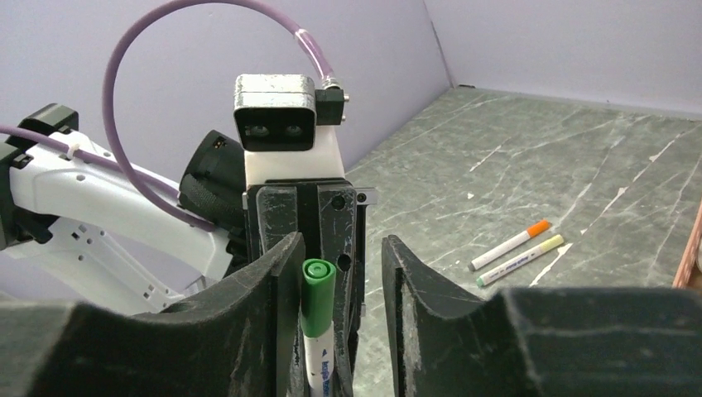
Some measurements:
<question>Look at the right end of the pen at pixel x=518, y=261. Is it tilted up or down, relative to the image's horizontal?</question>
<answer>Up</answer>
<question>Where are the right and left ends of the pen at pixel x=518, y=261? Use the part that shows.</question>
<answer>x=562, y=237 and x=477, y=284</answer>
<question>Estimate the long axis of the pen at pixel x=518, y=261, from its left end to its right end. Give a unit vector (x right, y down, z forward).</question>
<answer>[0.87, -0.49, -0.07]</answer>
